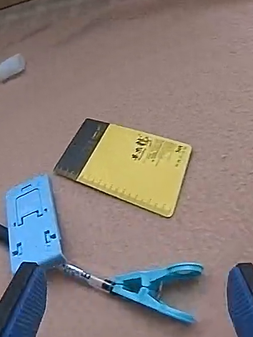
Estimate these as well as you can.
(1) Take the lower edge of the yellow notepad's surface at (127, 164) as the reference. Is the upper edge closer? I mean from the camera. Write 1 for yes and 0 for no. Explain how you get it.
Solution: Normal (right, down, forward): (-0.37, -0.45, -0.82)
Result: 0
